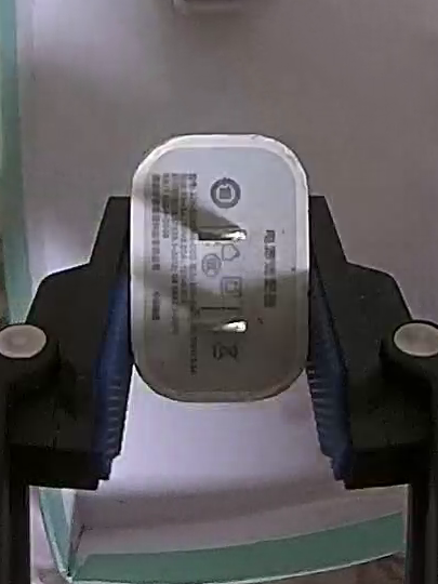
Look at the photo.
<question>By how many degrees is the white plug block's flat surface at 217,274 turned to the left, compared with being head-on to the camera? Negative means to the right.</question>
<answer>-2</answer>
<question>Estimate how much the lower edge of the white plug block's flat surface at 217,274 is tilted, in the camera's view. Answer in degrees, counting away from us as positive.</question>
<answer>7</answer>
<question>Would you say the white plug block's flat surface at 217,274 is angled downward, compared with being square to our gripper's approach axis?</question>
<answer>Nope.</answer>
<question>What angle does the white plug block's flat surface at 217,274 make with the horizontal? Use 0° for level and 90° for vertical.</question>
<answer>9 deg.</answer>
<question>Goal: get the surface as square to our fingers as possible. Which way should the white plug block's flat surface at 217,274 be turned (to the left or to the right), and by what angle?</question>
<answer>0 deg.</answer>
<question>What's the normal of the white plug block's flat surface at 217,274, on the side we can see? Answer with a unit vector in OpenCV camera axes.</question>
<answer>x=0.03, y=0.15, z=-0.99</answer>
